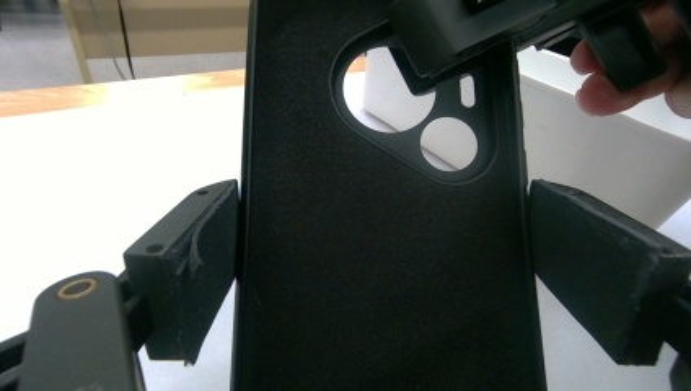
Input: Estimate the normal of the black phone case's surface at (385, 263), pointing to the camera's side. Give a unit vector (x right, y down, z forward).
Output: (0.03, -0.33, -0.94)
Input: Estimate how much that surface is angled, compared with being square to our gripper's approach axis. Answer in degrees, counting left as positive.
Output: -2
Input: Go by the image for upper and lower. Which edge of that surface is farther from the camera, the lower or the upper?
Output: Upper
